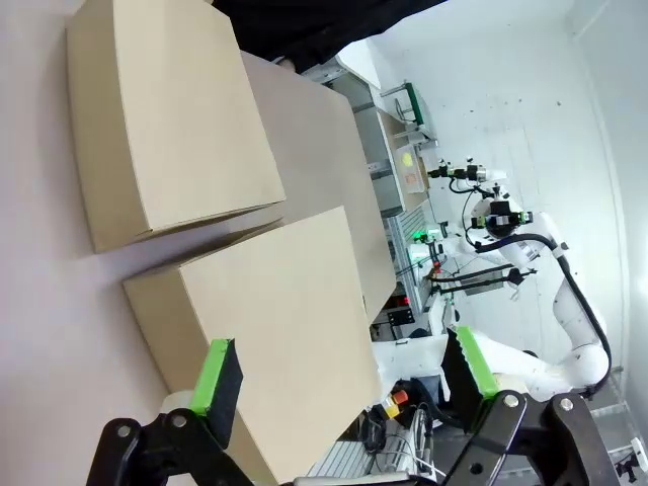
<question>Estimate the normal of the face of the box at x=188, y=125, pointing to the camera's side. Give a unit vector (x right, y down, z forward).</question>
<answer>x=0.87, y=-0.19, z=-0.45</answer>
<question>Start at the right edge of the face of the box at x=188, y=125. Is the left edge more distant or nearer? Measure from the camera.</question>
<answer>nearer</answer>
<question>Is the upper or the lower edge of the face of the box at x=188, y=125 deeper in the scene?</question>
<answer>upper</answer>
